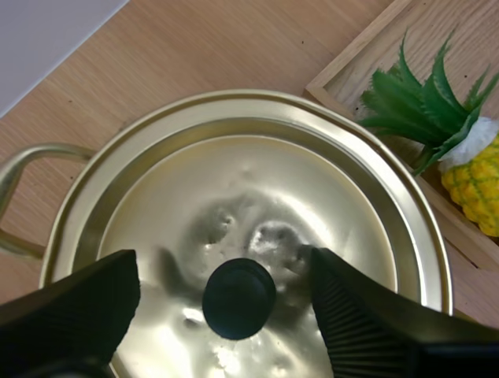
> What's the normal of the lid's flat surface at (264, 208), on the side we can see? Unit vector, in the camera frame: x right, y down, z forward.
x=-0.05, y=-0.15, z=-0.99
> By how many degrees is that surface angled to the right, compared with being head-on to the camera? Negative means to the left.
0
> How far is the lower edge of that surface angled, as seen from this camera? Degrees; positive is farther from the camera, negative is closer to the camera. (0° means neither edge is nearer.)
-5
